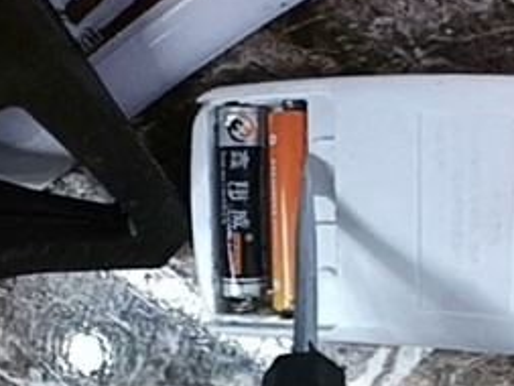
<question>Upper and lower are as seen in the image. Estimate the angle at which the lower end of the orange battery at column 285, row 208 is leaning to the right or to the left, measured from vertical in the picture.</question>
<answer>1° to the left</answer>
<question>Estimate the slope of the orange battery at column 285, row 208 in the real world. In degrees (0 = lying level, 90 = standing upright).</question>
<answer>2°</answer>
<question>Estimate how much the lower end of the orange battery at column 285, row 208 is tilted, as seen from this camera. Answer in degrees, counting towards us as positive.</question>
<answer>-5</answer>
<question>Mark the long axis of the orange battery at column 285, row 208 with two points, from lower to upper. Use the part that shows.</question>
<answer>column 282, row 315 and column 288, row 102</answer>
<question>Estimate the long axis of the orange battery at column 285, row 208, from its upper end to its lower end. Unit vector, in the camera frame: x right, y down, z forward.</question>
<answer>x=-0.01, y=1.00, z=0.06</answer>
